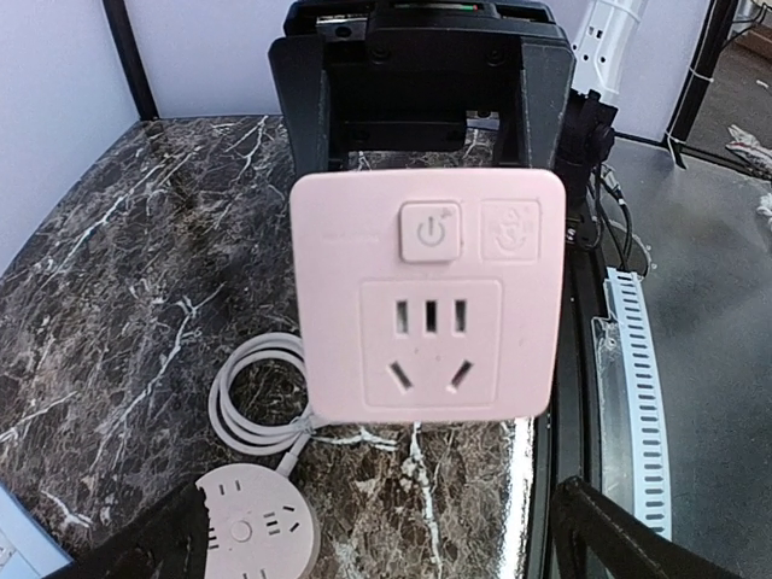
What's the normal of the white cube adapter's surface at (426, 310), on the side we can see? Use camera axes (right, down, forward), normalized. (-0.09, 0.22, -0.97)
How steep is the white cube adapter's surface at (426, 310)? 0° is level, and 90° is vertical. 51°
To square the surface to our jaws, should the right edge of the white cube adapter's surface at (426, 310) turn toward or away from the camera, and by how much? Turn it away from the camera by 6°
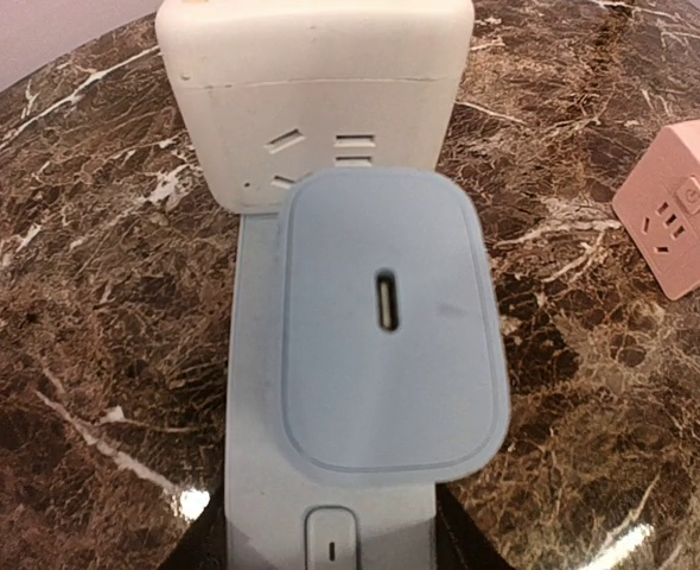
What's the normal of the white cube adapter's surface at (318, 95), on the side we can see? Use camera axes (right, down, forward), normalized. (0.05, 0.89, -0.46)
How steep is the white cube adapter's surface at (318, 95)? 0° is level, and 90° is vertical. 89°
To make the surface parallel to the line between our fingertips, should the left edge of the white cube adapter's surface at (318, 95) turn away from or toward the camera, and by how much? Turn it away from the camera by 1°
